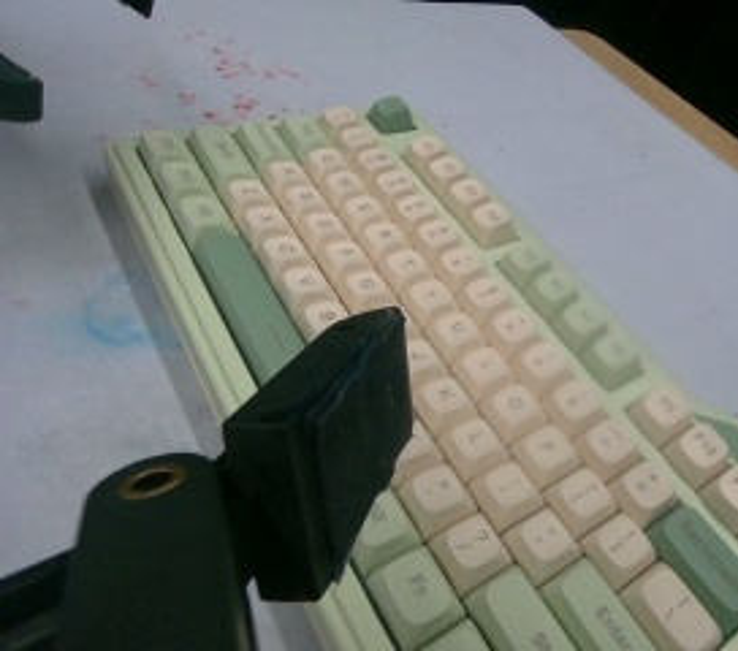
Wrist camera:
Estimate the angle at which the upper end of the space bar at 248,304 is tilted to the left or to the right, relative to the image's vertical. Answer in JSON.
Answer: {"direction": "left", "degrees": 29}
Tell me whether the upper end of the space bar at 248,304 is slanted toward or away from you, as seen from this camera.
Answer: Away
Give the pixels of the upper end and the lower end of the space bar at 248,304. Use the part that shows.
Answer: 208,231 and 285,372
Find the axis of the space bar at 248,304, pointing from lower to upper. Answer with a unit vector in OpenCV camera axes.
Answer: (-0.43, -0.67, 0.61)
